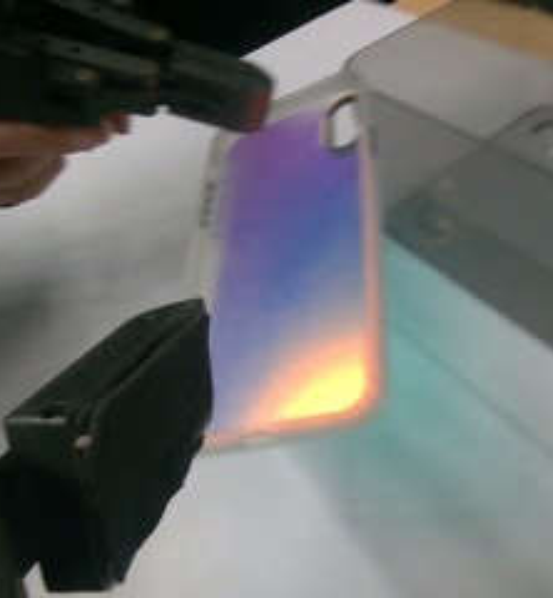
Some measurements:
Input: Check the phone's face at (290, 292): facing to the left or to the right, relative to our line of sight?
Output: To the left.
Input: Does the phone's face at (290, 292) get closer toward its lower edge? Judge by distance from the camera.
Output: Yes.
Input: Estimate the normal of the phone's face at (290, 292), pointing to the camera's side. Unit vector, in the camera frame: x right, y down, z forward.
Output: [-0.56, -0.53, -0.63]
